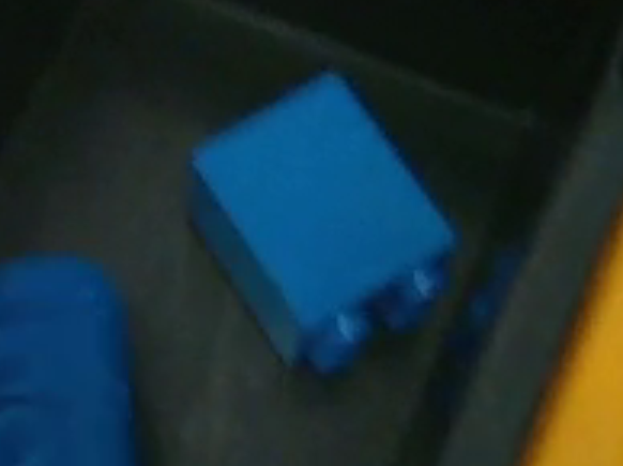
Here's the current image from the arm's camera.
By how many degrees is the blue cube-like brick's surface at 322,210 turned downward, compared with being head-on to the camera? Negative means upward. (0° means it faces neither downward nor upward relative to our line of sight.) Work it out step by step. Normal (right, down, forward): x=0.05, y=-0.33, z=-0.94
Result: -20
